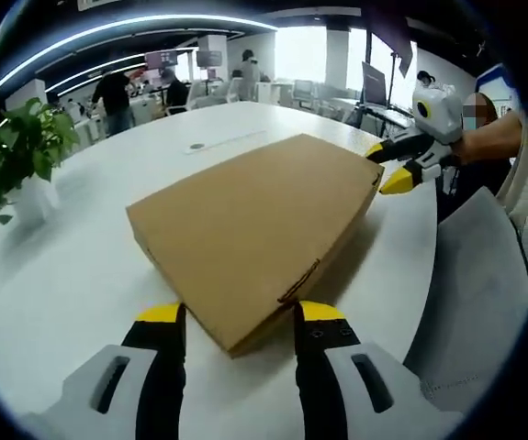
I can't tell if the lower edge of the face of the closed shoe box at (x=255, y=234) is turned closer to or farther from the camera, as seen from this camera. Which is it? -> Closer to the camera.
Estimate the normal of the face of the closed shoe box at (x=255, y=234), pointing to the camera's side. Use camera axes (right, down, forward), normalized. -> (0.08, -0.72, -0.68)
